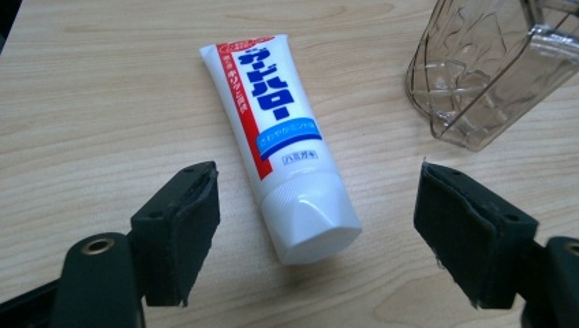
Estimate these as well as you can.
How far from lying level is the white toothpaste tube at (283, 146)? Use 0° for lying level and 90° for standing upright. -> 7 degrees
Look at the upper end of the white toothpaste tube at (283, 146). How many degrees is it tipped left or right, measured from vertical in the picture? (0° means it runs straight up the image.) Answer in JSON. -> {"direction": "left", "degrees": 20}
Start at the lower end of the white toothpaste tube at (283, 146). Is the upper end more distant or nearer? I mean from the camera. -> More distant
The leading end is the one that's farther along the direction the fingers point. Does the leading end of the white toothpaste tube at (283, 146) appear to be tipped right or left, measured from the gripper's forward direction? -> Left
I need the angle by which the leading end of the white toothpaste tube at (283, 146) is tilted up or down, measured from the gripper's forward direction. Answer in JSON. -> {"direction": "up", "degrees": 36}
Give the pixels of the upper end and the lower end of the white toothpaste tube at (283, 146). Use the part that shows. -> (241, 31) and (324, 256)
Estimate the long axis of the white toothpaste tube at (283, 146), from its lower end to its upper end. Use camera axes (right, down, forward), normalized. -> [-0.28, -0.77, 0.57]
